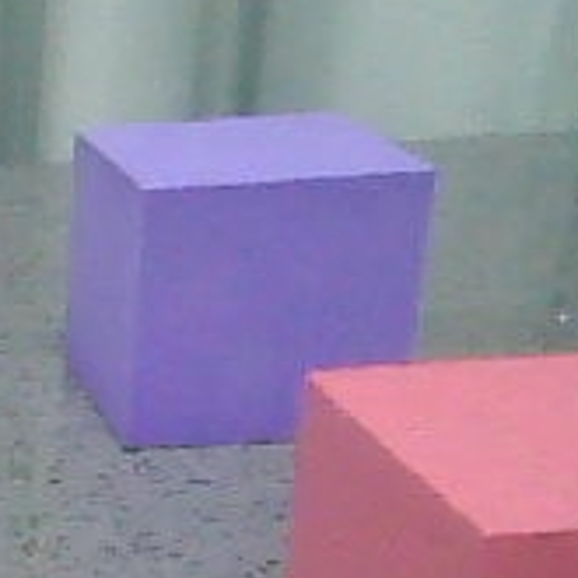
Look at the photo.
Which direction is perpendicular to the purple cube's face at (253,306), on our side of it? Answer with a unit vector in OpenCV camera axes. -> [0.32, 0.31, -0.90]
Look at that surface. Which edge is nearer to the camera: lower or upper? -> The upper edge.
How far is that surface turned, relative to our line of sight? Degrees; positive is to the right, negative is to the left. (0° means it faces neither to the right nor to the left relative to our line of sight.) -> 18
